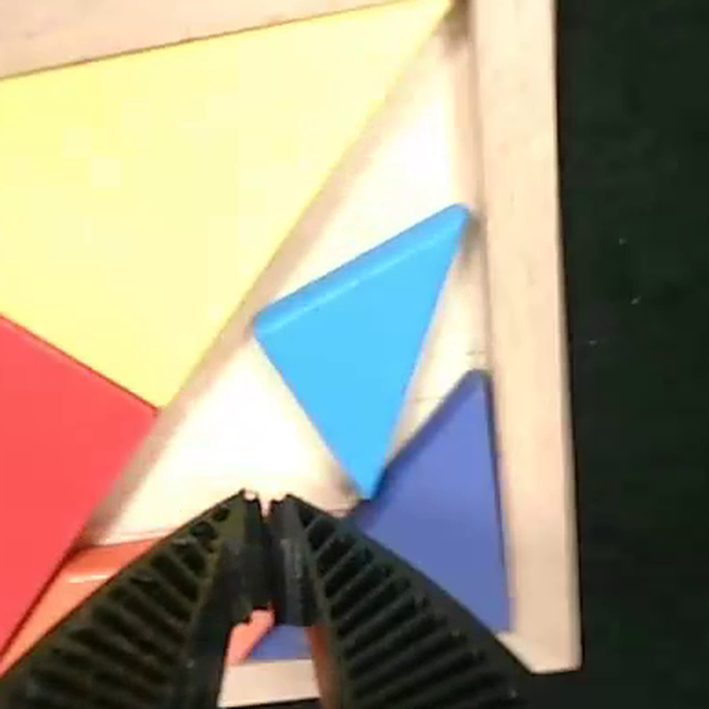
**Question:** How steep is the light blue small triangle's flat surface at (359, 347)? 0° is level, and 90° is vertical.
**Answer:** 3 degrees

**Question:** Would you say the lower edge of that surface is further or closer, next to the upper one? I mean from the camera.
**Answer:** further

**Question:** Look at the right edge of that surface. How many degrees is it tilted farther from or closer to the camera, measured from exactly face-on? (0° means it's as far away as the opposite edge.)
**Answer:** 3 degrees farther from the camera

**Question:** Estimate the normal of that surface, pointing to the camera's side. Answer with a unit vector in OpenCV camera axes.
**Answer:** (0.04, 0.35, -0.94)

